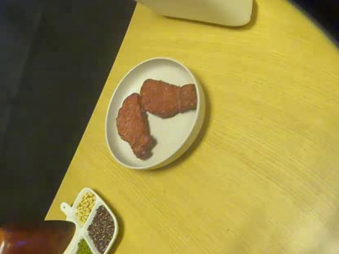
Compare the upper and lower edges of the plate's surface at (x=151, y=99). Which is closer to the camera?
the lower edge
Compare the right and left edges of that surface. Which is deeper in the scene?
the left edge
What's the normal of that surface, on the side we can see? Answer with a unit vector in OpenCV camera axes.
x=-0.61, y=-0.31, z=-0.73
